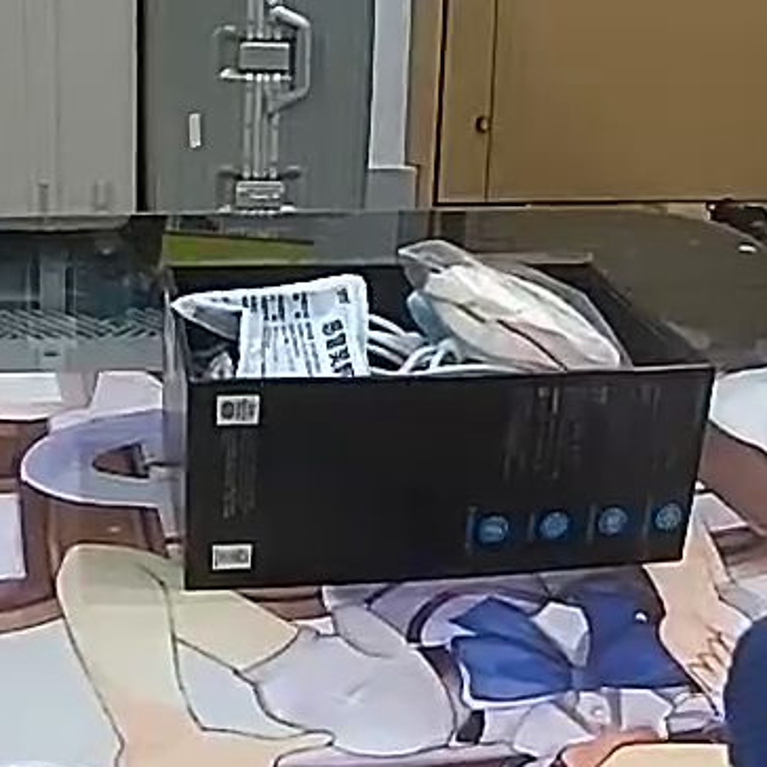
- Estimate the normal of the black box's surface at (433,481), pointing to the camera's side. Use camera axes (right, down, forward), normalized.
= x=0.23, y=0.36, z=-0.90
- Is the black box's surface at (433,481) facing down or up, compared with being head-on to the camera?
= Down
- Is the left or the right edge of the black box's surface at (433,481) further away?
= The right edge
